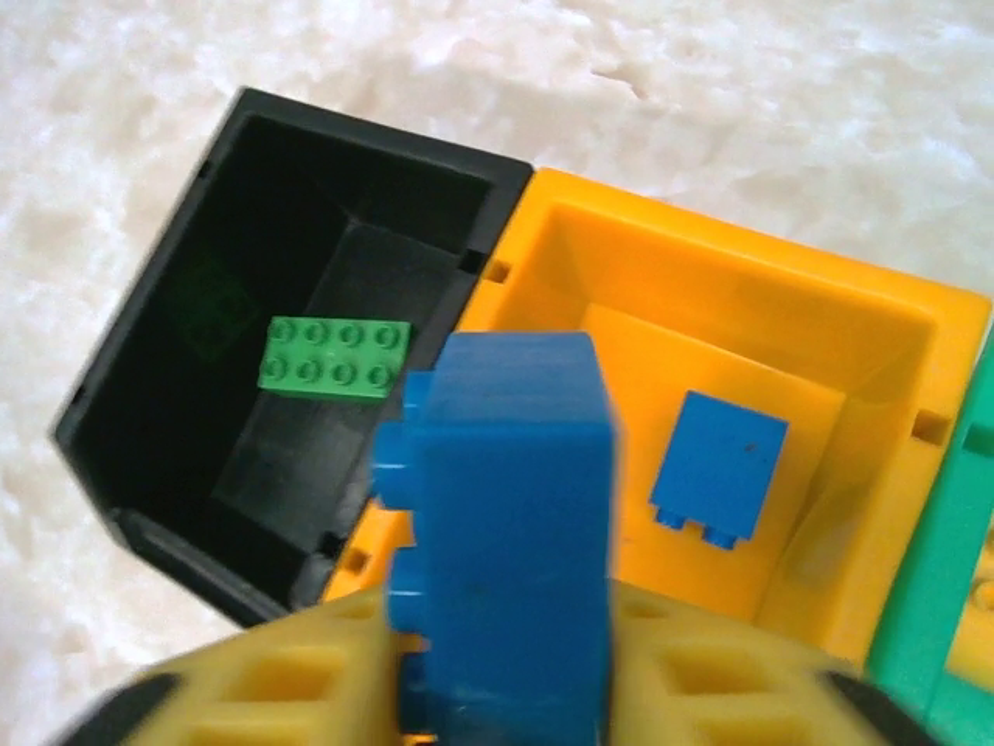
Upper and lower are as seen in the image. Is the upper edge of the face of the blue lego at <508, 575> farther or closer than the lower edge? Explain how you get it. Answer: Normal (right, down, forward): [-0.05, 0.31, -0.95]
Result: Closer.
